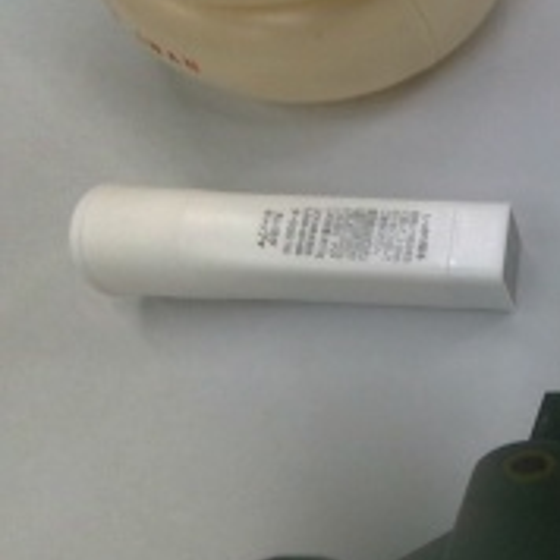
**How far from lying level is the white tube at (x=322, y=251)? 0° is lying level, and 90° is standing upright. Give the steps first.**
Ends: right (x=516, y=262); left (x=70, y=237)
Axis, left to right (right, down, forward): [0.90, 0.04, -0.44]
Up: [-0.42, -0.38, -0.82]
Result: 2 deg

